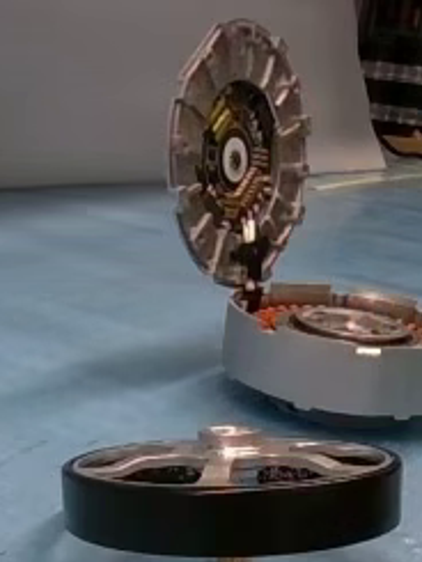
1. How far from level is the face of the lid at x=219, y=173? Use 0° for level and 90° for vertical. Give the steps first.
Normal (right, down, forward): (0.53, 0.12, -0.84)
Up: (0.12, -0.97, -0.22)
Result: 82°.
